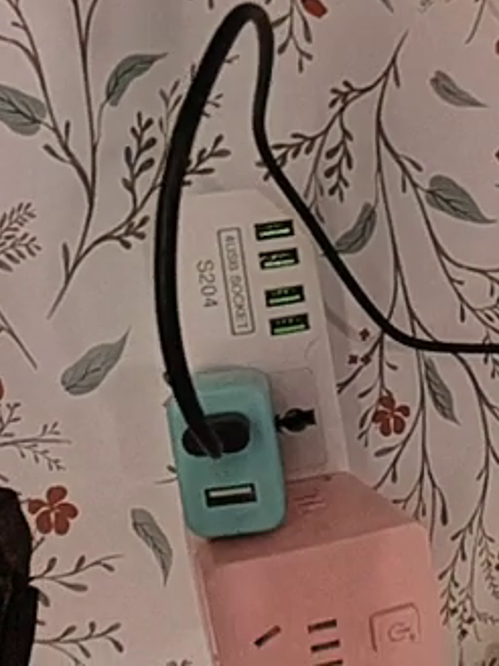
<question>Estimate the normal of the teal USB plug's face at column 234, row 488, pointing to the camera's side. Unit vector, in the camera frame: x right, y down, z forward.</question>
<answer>x=0.01, y=0.05, z=-1.00</answer>
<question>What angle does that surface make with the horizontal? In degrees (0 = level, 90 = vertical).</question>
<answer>8°.</answer>
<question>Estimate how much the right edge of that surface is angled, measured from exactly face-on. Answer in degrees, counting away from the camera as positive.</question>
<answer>-1</answer>
